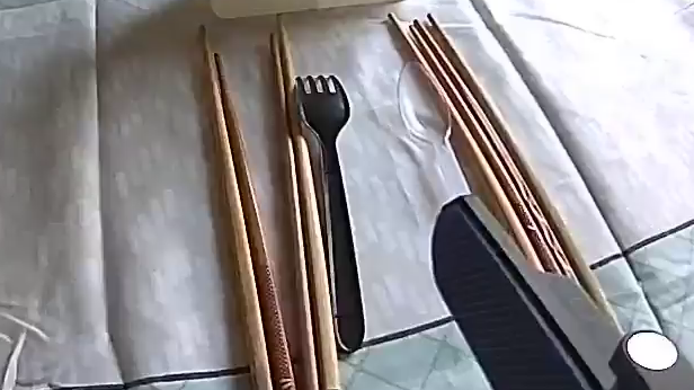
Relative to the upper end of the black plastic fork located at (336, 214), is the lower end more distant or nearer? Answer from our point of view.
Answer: Nearer.
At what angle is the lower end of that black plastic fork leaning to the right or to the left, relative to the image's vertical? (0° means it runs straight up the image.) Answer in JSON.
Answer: {"direction": "right", "degrees": 6}
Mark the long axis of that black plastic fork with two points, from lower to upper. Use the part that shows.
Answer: (349, 354) and (318, 74)
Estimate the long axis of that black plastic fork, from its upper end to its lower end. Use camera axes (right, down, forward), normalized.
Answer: [0.12, 0.82, -0.57]
